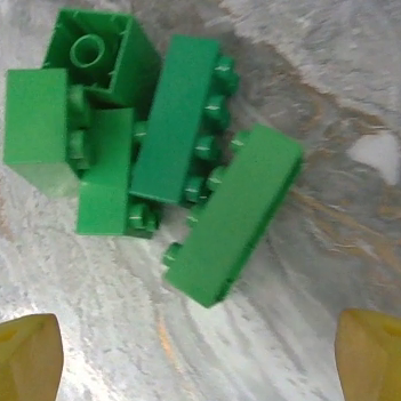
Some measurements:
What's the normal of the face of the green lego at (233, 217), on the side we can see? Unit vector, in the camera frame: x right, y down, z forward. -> [-0.18, -0.09, -0.98]
